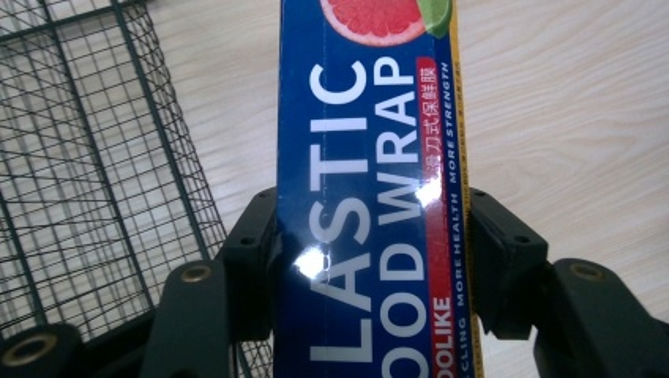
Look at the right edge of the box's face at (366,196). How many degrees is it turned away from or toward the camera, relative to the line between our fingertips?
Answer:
2 degrees toward the camera
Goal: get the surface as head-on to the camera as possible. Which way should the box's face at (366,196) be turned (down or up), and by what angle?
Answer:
turn it 8 degrees down
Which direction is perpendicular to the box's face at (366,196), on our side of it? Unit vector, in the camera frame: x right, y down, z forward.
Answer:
x=-0.04, y=-0.16, z=-0.99
